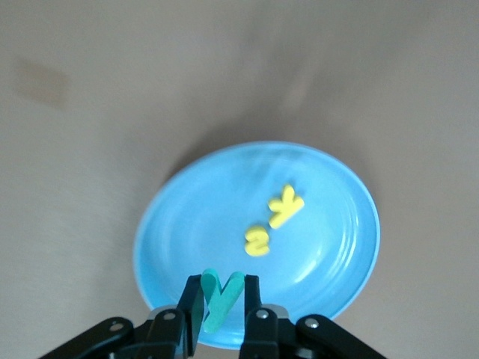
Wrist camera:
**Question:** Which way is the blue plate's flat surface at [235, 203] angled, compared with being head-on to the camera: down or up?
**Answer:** Down.

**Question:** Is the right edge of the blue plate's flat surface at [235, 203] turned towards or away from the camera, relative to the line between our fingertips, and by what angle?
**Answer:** Away by 8°.

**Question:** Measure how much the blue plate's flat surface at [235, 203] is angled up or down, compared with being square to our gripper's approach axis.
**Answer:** Down by 19°.

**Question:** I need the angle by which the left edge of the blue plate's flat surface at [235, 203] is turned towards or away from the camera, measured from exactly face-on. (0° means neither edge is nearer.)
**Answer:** Towards by 8°.

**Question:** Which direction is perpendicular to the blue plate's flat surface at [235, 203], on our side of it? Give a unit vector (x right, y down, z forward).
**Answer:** (0.13, 0.39, -0.91)

